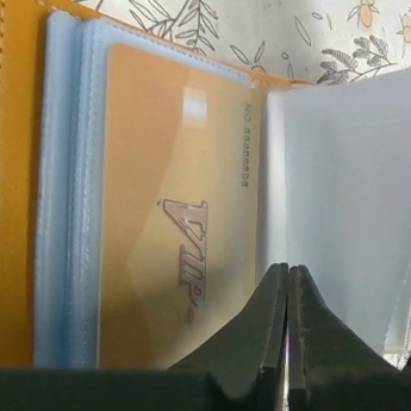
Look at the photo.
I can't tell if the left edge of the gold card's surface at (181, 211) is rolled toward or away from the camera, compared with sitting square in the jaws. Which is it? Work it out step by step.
Normal (right, down, forward): [0.72, 0.01, -0.70]
Line between the fingertips: [0.98, 0.00, -0.17]
Result: toward
